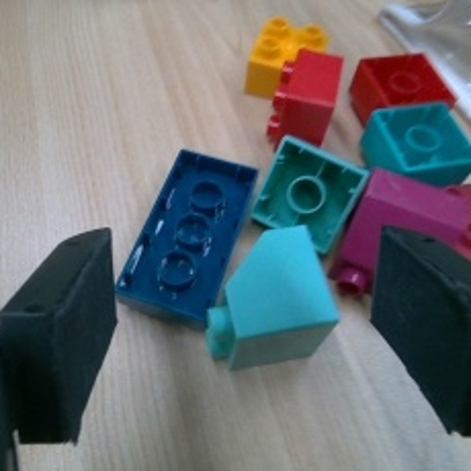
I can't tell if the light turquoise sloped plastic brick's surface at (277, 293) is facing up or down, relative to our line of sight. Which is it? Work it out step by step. Normal (right, down, forward): (0.10, -0.49, -0.86)
Result: Up.
